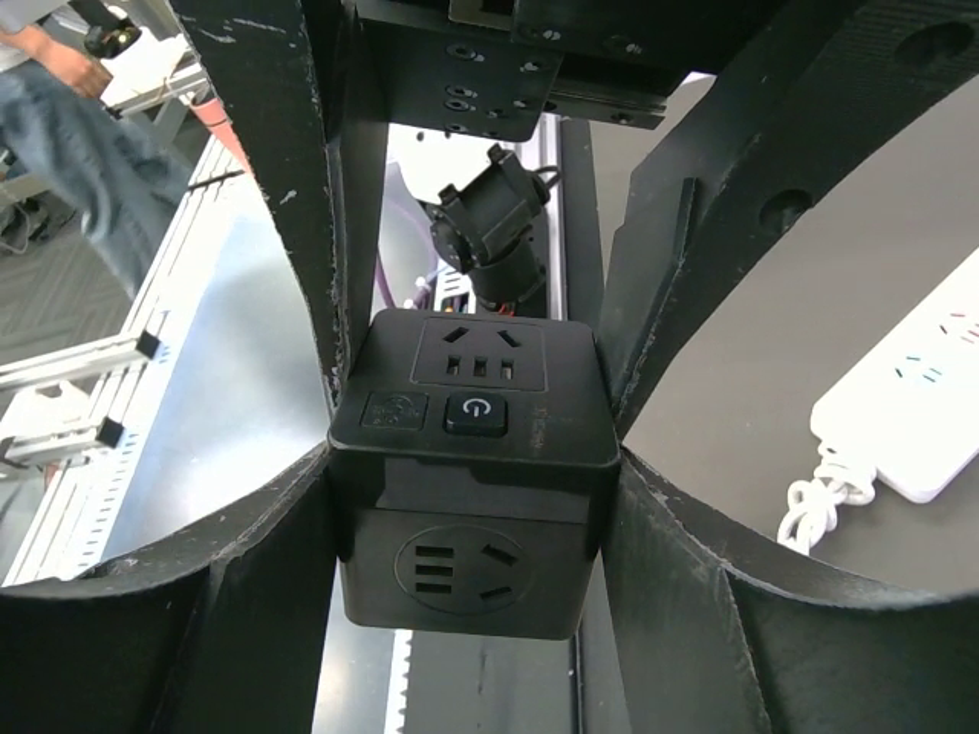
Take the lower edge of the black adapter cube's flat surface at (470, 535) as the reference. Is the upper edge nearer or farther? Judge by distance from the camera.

Nearer.

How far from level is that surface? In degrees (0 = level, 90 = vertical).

67 degrees.

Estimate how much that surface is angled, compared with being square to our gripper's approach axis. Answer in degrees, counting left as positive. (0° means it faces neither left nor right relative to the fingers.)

2

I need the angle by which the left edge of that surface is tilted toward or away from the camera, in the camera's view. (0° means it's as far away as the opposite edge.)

Away from the camera by 5 degrees.

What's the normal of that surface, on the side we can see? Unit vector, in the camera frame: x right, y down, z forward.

[-0.03, 0.53, -0.85]

